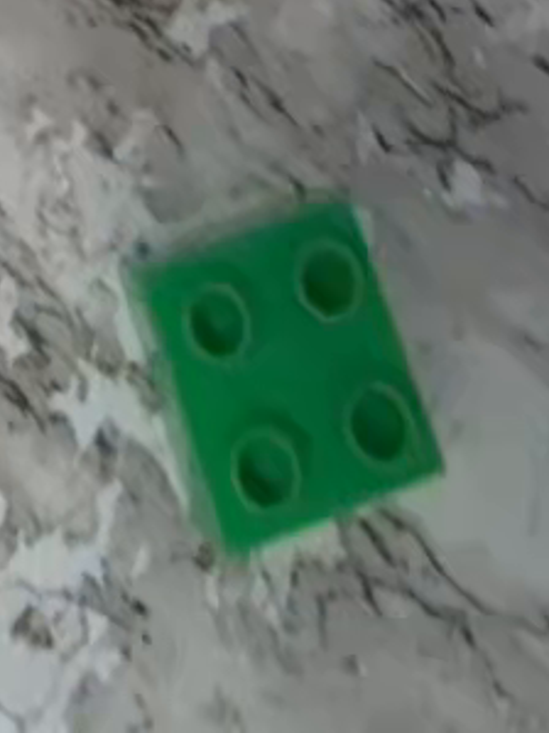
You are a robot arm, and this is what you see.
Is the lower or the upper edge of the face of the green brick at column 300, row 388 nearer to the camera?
The upper edge
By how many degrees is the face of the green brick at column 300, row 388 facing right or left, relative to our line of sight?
16° right
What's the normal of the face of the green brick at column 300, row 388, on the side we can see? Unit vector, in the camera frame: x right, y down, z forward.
(0.25, 0.14, -0.96)
